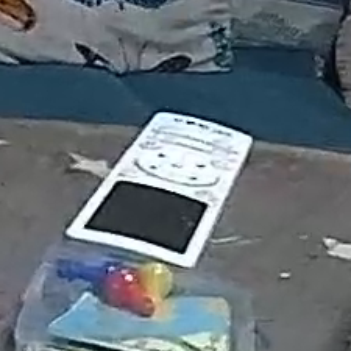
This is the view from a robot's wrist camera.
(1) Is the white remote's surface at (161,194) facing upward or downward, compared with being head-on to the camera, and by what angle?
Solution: 67 degrees upward
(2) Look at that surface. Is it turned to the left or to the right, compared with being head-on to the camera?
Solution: To the right
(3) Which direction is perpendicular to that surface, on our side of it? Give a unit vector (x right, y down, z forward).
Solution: x=0.24, y=-0.90, z=-0.36
